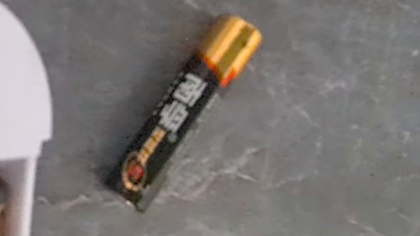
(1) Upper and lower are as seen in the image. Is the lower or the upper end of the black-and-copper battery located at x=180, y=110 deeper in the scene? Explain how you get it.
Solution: Ends: upper x=246, y=21; lower x=119, y=194
Axis, lower to upper (right, down, forward): x=0.57, y=-0.78, z=0.28
Result: Upper.
